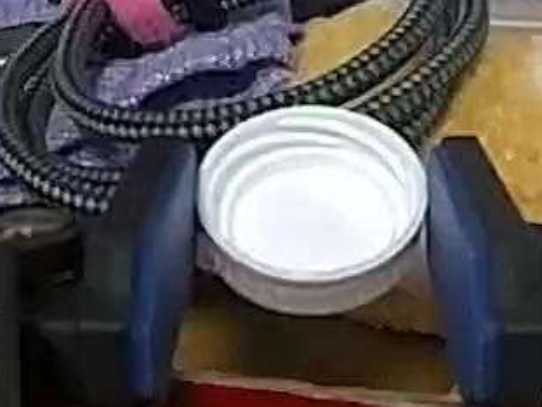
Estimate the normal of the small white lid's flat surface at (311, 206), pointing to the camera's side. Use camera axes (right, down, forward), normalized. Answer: (-0.02, -0.63, -0.78)
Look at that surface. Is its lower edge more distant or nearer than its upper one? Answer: nearer
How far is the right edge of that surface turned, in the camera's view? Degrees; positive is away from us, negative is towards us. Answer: 0
